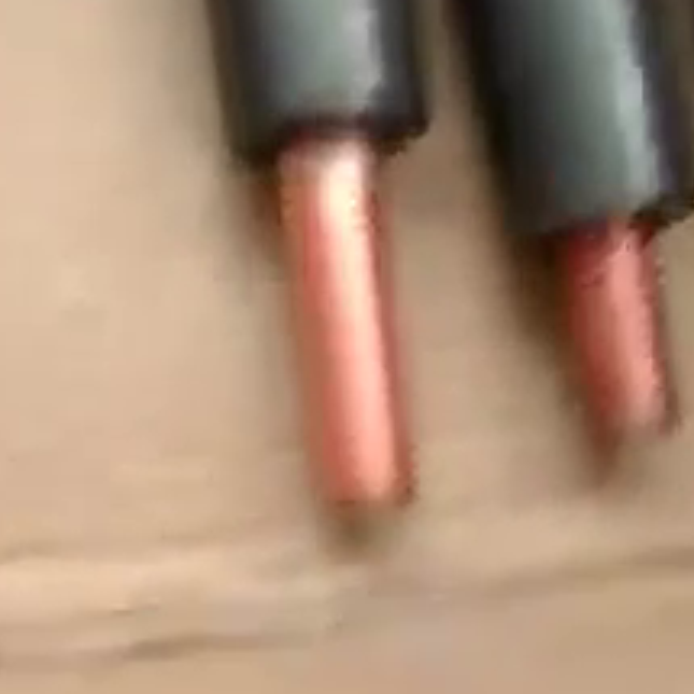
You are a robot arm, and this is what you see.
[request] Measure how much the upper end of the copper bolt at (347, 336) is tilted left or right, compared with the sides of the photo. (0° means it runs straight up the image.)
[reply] 8 deg left
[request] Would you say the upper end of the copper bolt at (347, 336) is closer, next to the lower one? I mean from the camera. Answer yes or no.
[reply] no
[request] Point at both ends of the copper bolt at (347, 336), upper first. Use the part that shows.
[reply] (319, 138) and (373, 523)
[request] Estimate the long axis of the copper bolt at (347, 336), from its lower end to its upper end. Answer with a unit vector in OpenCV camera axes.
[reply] (-0.14, -0.98, 0.15)
